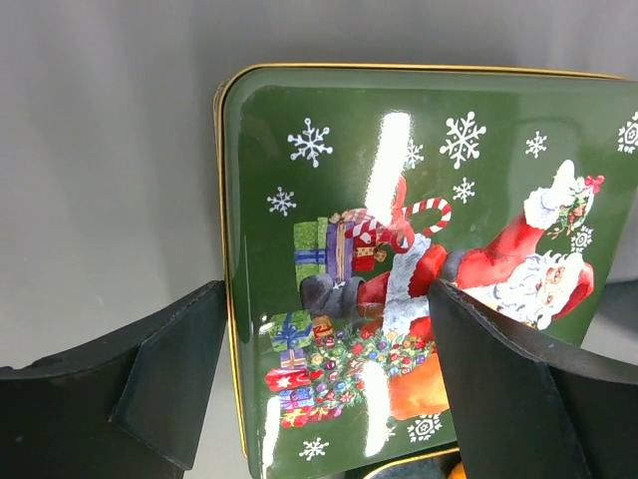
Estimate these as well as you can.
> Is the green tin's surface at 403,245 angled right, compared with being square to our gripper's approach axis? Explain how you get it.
Normal (right, down, forward): (0.27, 0.35, -0.90)
Fingers: (0.02, -0.76, 0.65)
Result: Yes
